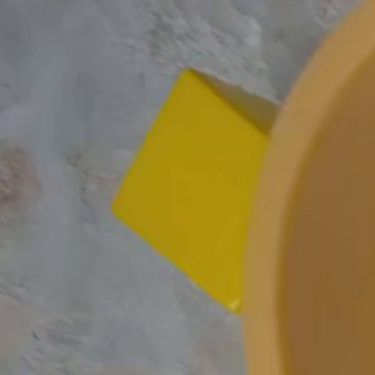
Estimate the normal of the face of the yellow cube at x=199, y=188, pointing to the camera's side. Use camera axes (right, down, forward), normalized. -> x=-0.72, y=-0.12, z=-0.69
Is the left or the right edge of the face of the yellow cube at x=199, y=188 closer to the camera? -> The right edge.
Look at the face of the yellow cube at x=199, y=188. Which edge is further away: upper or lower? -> The upper edge.
